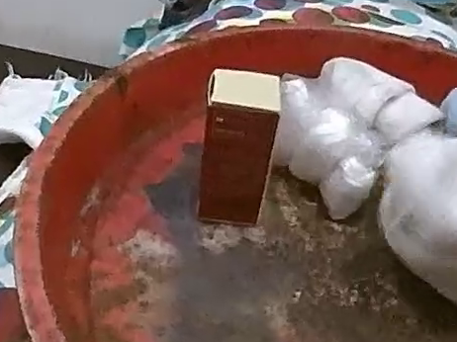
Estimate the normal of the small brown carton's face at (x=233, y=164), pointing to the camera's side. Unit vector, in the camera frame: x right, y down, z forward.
x=-0.08, y=0.61, z=-0.79
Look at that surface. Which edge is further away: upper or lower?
the lower edge
